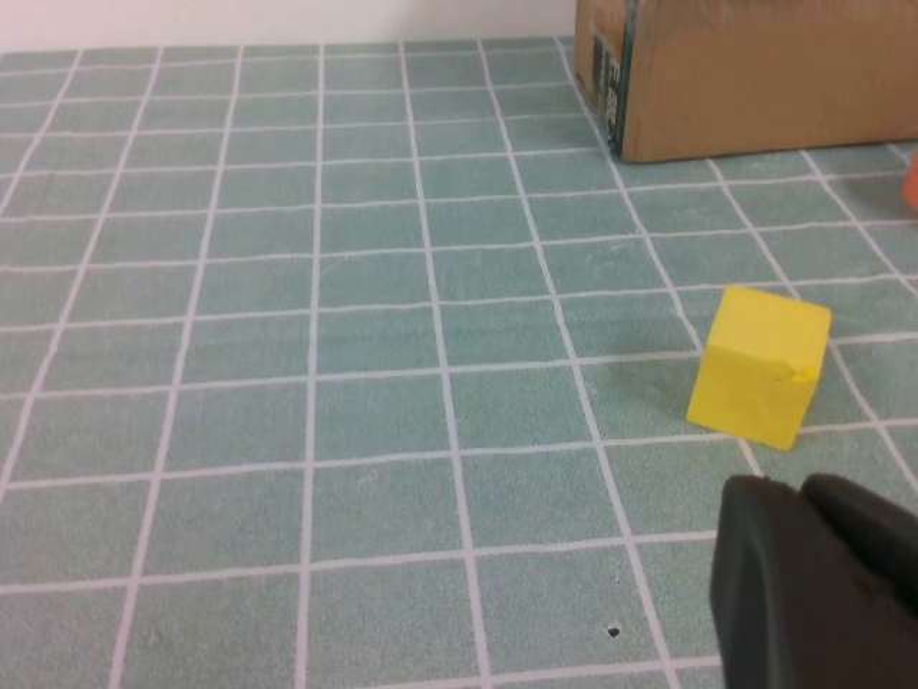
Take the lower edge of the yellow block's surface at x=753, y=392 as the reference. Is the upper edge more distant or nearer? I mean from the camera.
nearer
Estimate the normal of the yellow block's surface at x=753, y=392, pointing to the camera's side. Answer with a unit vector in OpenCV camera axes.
(-0.41, 0.56, -0.72)
